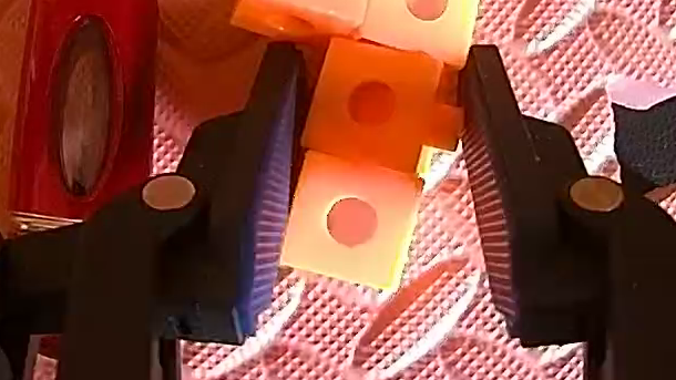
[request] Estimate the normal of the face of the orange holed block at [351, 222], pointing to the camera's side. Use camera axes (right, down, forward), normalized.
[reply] (-0.02, 0.15, -0.99)
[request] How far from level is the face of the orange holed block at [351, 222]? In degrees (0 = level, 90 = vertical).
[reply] 10 degrees
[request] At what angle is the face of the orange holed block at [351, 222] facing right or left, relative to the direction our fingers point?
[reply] Right by 3 degrees
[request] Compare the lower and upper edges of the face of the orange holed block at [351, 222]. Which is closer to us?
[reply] The upper edge
